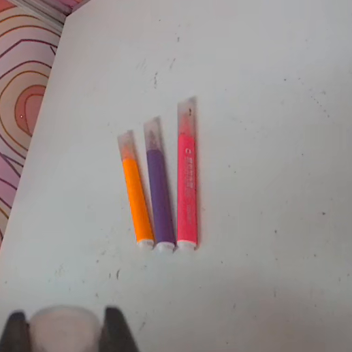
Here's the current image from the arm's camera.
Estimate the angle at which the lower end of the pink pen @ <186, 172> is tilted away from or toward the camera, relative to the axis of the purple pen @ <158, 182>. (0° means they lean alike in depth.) away from the camera by 7 degrees
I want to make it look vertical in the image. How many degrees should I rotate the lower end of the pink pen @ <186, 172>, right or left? 0 degrees
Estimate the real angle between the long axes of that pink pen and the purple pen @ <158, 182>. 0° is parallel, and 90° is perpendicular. 11 degrees
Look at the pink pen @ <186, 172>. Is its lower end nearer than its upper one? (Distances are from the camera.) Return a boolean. true
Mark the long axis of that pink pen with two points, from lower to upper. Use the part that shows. <187, 250> and <186, 98>
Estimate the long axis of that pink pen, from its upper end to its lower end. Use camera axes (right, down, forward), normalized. x=-0.03, y=0.88, z=-0.47
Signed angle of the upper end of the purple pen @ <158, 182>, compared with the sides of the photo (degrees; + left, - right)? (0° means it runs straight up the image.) 7
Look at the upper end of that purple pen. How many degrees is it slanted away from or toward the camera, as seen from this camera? away from the camera by 35 degrees
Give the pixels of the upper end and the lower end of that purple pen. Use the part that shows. <150, 118> and <166, 251>
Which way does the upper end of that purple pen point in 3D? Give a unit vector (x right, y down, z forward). x=-0.12, y=-0.81, z=0.57
